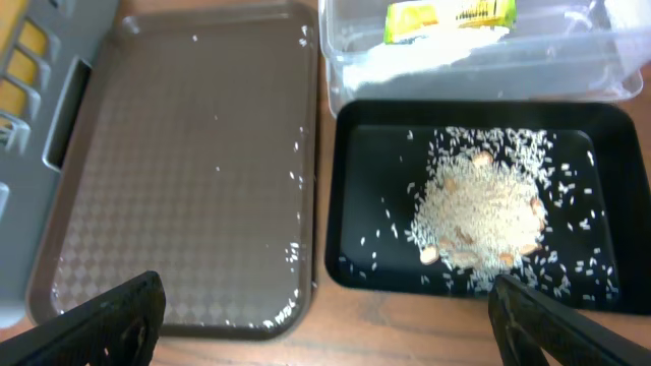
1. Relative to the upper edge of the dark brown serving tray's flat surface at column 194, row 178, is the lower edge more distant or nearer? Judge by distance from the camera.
Nearer.
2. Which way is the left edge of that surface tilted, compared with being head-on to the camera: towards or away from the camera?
Away.
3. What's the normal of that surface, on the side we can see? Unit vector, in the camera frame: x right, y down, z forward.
[-0.11, -0.32, -0.94]
